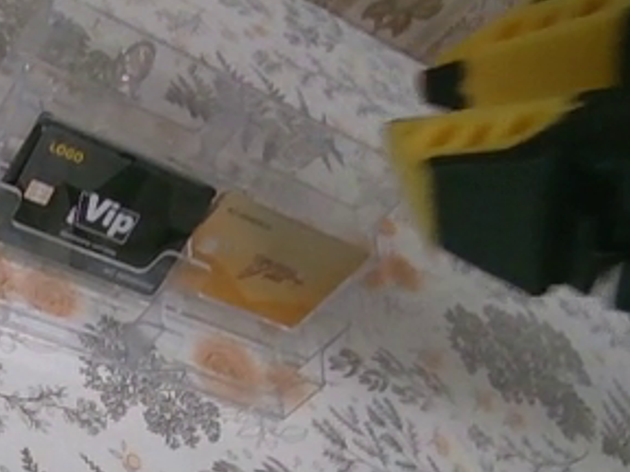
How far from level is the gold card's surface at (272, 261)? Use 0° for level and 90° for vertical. 79 degrees.
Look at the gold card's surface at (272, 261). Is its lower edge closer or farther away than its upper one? Farther away.
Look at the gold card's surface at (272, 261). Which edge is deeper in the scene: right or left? Right.
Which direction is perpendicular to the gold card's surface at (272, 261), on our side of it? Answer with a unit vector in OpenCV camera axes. (0.27, 0.64, -0.72)
